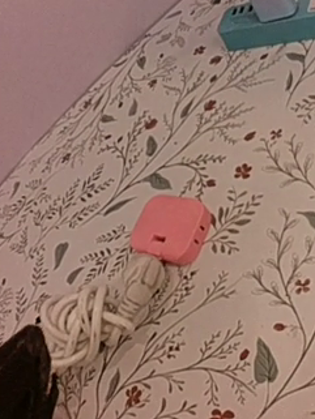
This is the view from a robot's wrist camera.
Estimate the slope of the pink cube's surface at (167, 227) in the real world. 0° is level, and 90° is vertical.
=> 1 deg.
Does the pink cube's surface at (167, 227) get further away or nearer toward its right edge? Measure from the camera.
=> Nearer.
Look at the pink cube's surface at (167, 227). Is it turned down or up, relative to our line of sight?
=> Up.
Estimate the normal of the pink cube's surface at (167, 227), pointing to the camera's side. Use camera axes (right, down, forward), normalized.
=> (-0.53, -0.48, -0.70)
